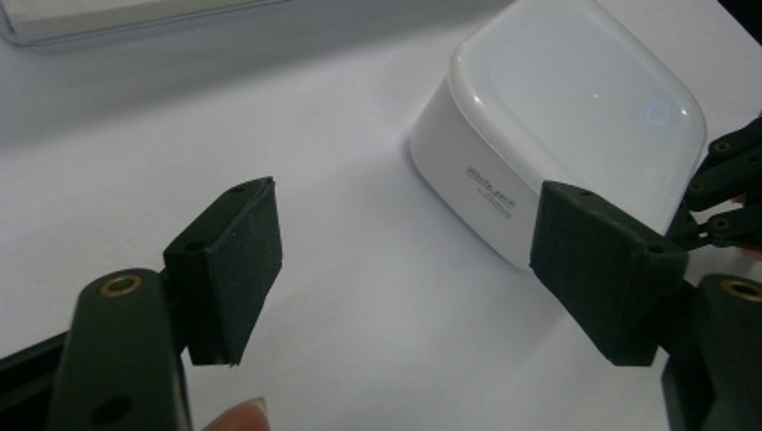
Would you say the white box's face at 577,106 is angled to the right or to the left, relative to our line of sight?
right

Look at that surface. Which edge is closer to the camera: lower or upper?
lower

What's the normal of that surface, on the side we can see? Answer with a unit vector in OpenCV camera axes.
(0.31, -0.32, -0.89)

